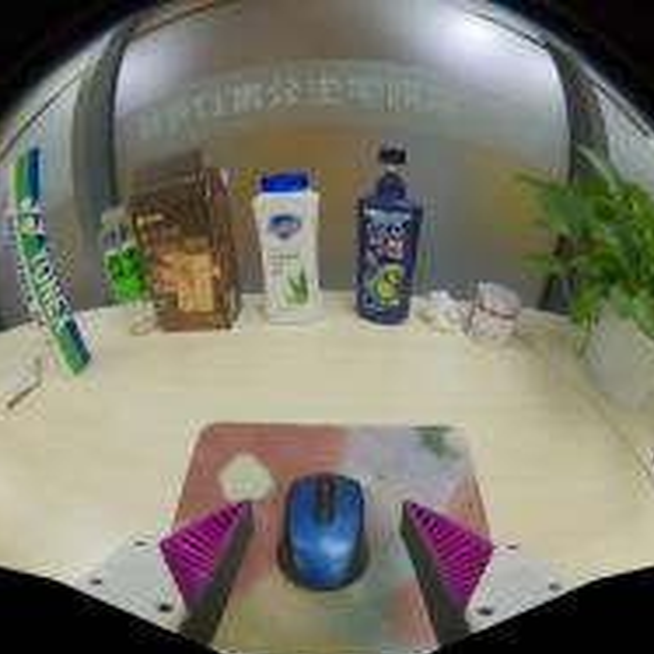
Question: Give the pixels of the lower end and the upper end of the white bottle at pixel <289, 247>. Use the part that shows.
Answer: <295, 321> and <285, 174>

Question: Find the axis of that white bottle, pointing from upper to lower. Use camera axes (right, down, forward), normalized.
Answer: x=0.01, y=0.85, z=0.53

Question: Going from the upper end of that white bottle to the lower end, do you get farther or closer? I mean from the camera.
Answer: farther

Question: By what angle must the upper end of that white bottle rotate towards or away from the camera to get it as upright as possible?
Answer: turn it towards the camera by 1°

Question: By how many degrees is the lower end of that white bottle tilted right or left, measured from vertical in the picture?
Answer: right by 4°

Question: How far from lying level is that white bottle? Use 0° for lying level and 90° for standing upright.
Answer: 89°

